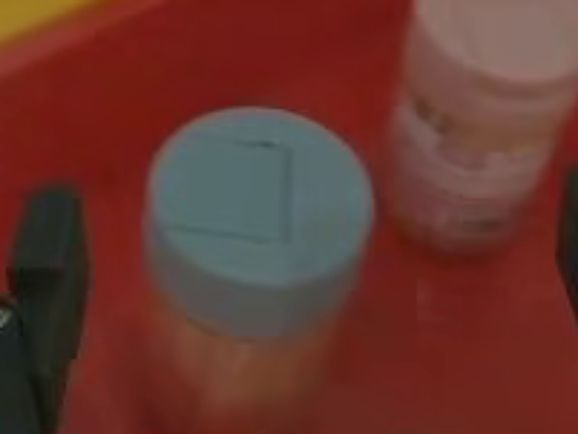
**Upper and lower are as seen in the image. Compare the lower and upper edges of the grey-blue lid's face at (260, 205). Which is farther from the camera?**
the upper edge

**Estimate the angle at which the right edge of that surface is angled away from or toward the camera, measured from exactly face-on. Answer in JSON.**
{"direction": "away", "degrees": 6}

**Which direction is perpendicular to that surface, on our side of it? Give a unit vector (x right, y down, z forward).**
(0.10, -0.56, -0.82)

